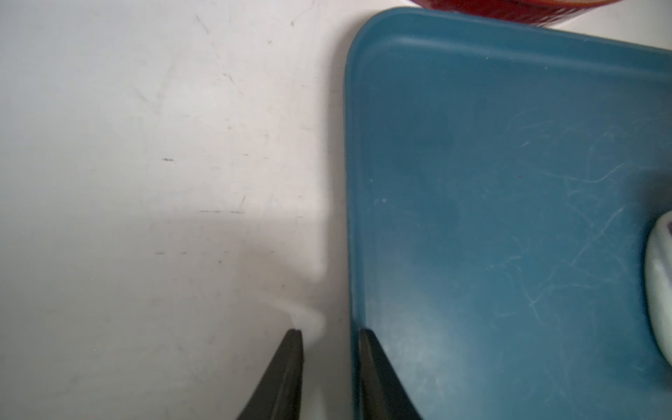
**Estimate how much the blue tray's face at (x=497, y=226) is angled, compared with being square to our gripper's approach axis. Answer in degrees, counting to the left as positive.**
-12

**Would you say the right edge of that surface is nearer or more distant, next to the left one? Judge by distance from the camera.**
more distant

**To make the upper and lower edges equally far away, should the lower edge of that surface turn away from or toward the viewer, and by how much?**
turn it 5 degrees away from the viewer

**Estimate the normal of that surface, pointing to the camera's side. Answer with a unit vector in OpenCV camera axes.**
(0.19, -0.10, -0.98)

